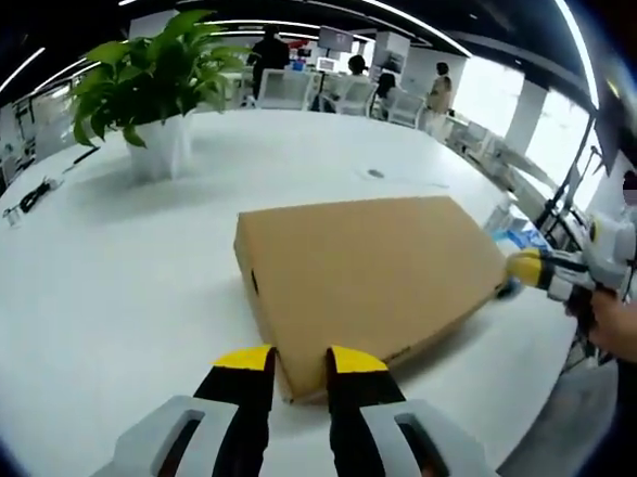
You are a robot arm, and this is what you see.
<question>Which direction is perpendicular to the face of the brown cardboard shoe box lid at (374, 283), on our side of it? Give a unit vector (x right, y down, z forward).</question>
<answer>(0.24, -0.66, -0.71)</answer>
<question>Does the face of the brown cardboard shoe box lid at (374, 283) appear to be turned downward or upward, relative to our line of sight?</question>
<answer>upward</answer>
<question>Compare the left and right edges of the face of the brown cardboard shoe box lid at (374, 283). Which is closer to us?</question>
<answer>the left edge</answer>
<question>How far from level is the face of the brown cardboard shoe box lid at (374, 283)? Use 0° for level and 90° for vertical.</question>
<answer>5°</answer>
